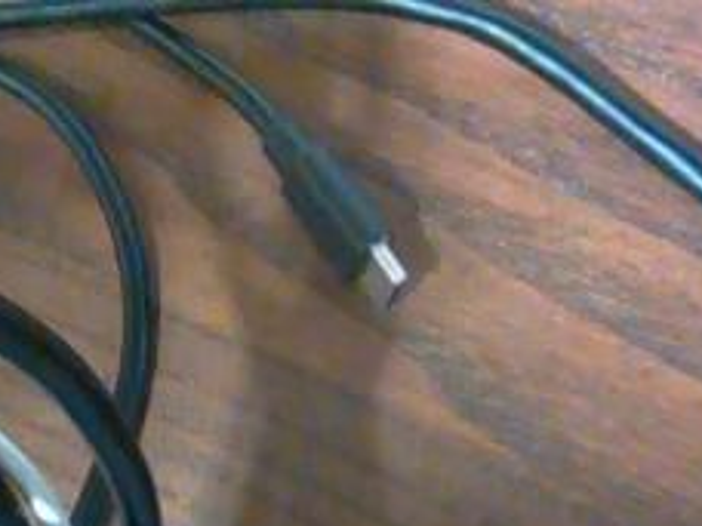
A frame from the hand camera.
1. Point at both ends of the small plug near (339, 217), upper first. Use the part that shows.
(277, 130) and (401, 303)
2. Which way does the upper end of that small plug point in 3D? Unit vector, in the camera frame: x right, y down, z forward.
[-0.55, -0.77, 0.32]
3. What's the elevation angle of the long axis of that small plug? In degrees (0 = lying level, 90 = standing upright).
0 deg.
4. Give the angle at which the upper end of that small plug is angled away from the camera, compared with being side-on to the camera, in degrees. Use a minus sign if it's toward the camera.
21
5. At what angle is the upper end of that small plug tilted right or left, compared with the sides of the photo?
Left by 35 deg.
